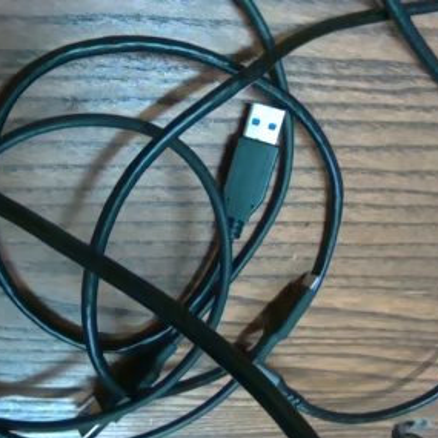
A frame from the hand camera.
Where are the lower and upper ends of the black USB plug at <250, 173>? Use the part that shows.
<230, 236> and <270, 106>
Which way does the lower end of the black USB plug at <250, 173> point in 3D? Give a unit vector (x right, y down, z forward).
(-0.29, 0.95, 0.08)
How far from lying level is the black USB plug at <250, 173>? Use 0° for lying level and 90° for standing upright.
3 degrees
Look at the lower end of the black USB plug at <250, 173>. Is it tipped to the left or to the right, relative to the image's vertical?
To the left
